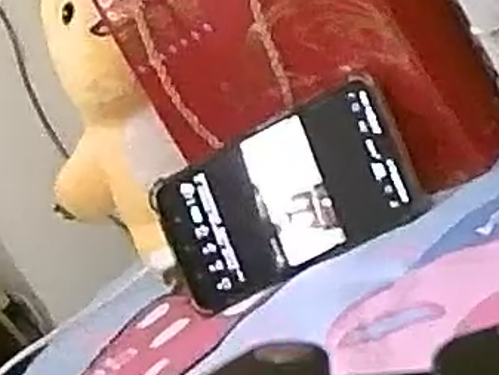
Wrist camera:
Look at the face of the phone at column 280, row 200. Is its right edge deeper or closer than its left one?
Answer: Closer
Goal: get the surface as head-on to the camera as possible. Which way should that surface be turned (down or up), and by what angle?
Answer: Turn it 8 deg up
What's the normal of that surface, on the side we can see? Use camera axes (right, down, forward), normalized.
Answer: x=-0.57, y=0.10, z=-0.82
